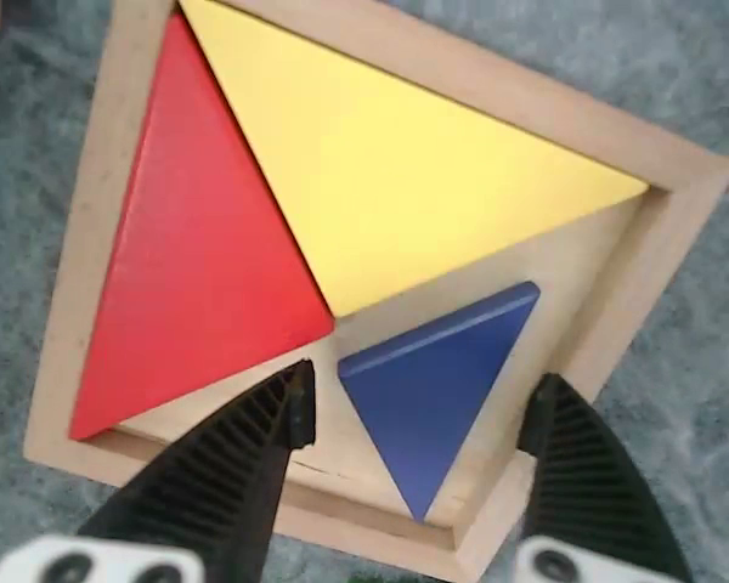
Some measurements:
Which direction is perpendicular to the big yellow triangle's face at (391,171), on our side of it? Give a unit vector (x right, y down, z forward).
[0.04, 0.34, -0.94]

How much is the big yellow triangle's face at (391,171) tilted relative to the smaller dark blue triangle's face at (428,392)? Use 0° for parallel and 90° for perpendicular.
4 deg

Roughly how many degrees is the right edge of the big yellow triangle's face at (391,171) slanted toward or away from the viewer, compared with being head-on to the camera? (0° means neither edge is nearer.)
away by 5 deg

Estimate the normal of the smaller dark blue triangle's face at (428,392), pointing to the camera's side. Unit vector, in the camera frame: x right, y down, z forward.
[0.07, 0.40, -0.92]

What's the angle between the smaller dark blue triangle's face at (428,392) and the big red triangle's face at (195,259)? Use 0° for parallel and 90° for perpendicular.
4 deg

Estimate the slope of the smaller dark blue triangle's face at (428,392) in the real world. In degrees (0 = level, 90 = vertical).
4 deg

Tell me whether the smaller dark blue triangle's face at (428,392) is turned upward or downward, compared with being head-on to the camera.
down

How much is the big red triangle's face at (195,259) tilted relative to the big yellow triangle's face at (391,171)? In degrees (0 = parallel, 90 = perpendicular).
1 deg

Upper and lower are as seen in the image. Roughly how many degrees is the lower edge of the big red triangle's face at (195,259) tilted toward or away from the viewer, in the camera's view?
away by 17 deg

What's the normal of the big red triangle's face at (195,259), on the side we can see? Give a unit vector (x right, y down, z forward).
[0.05, 0.33, -0.94]

